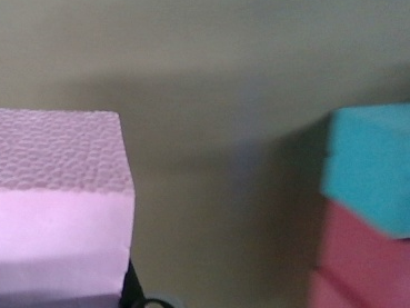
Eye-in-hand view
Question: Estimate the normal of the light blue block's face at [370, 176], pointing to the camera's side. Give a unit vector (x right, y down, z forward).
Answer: x=-0.92, y=0.08, z=-0.39

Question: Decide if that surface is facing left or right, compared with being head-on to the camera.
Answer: Left.

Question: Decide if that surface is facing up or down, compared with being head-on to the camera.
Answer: Down.

